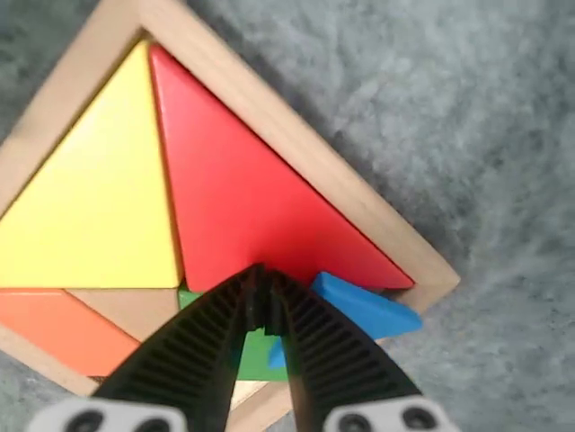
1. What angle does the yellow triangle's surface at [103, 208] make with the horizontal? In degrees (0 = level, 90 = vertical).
2 degrees
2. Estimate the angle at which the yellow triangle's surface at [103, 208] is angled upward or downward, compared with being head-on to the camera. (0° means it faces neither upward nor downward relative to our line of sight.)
25 degrees downward
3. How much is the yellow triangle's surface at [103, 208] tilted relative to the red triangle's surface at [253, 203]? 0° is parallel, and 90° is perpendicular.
1 degree
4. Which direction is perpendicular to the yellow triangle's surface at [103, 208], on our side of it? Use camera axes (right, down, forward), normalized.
x=-0.02, y=0.40, z=-0.91
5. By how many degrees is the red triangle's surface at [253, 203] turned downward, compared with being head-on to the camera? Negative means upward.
23
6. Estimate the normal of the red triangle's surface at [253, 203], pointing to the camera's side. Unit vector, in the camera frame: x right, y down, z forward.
x=-0.01, y=0.42, z=-0.91
